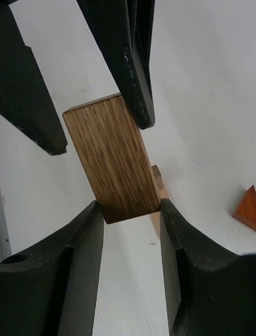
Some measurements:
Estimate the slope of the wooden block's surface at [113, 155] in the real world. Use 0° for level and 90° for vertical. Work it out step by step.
Normal (right, down, forward): x=-0.06, y=0.32, z=-0.94
Up: x=-0.14, y=-0.33, z=-0.93
Result: 38°.
